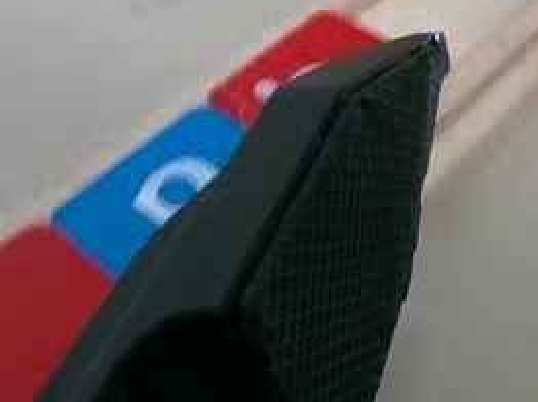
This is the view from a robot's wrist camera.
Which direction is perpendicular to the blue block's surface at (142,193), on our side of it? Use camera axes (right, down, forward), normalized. x=-0.33, y=-0.58, z=-0.74
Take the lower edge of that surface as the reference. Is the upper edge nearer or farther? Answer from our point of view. Farther
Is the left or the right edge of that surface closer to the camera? The right edge
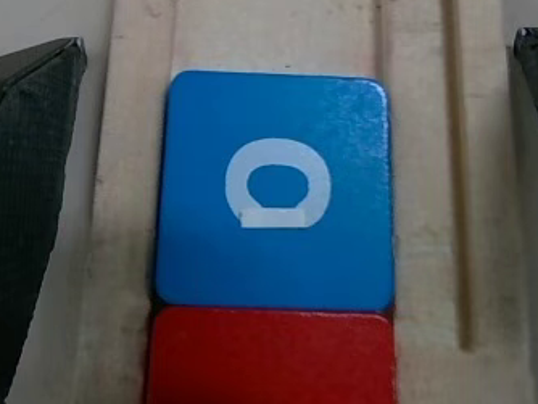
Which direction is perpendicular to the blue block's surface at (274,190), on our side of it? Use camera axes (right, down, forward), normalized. x=0.06, y=-0.02, z=-1.00
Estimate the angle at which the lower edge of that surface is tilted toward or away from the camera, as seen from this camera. 2° toward the camera
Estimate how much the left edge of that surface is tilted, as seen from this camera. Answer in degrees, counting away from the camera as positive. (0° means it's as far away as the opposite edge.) -4
